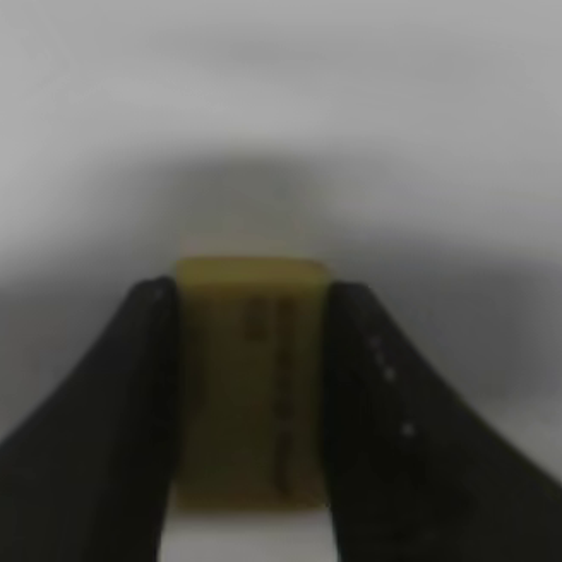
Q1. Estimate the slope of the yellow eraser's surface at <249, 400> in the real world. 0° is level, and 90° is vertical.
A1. 5 deg

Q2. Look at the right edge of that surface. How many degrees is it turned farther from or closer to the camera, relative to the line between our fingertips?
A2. farther by 4 deg

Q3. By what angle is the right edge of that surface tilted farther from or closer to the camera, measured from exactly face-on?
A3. farther by 5 deg

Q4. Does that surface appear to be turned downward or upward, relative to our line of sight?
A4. down

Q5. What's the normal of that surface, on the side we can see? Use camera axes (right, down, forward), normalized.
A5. (0.12, 0.16, -0.98)

